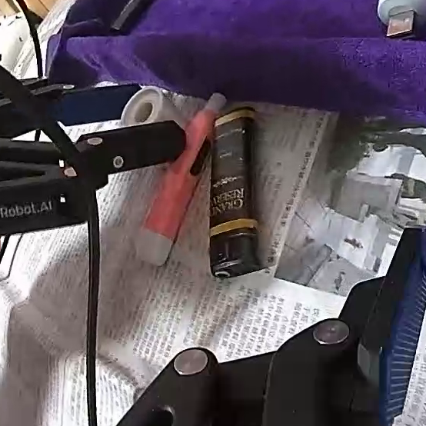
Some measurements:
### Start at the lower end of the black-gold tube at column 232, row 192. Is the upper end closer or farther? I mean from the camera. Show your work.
Ends: upper column 236, row 105; lower column 234, row 278
Axis, lower to upper (right, down, forward): x=0.04, y=-0.88, z=0.46
Result: Farther

